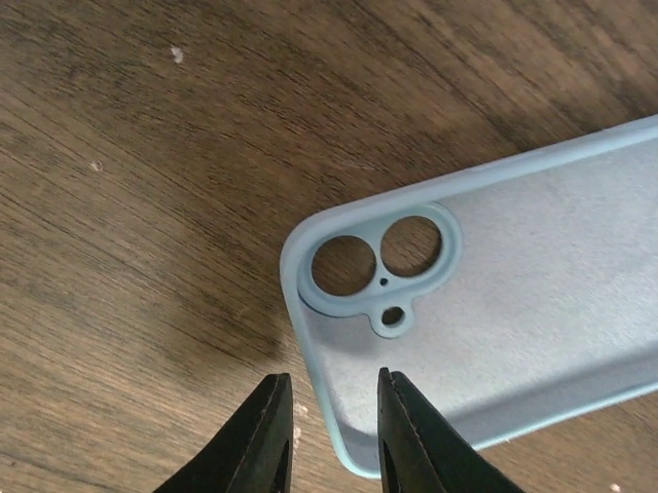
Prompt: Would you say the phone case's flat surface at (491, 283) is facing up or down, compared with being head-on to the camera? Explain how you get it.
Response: Normal (right, down, forward): x=0.14, y=0.27, z=-0.95
Result: down

